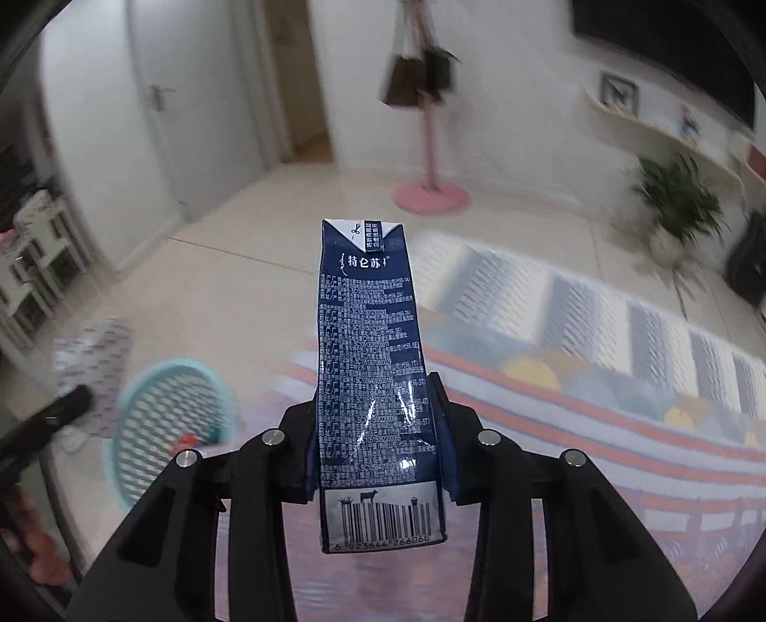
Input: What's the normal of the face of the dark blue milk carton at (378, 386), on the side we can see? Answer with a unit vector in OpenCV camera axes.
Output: x=0.17, y=-0.50, z=-0.85
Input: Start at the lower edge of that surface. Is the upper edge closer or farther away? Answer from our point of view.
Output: farther away
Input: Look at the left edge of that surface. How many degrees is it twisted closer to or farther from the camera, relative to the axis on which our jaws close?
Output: closer by 10 degrees
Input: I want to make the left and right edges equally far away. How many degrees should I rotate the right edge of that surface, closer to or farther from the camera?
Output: turn it closer to the camera by 10 degrees
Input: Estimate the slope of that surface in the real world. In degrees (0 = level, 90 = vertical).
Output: 21 degrees
